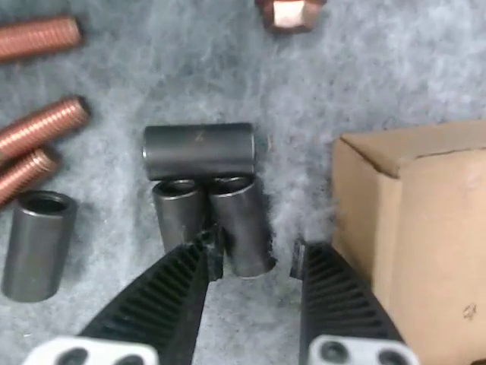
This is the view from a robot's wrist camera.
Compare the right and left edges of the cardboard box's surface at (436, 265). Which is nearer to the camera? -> The left edge
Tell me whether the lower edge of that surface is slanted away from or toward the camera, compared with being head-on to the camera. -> Away from the camera
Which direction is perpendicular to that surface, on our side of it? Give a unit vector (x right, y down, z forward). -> (0.12, 0.32, -0.94)
